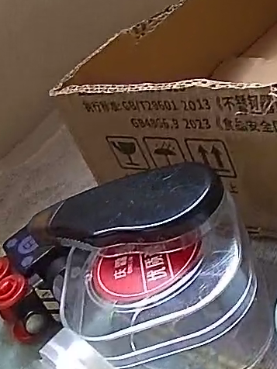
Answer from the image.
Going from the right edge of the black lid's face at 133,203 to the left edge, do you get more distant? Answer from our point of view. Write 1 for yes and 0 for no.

1

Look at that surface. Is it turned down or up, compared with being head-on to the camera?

up

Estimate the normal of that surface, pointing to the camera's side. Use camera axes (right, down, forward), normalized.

(-0.42, -0.75, -0.51)

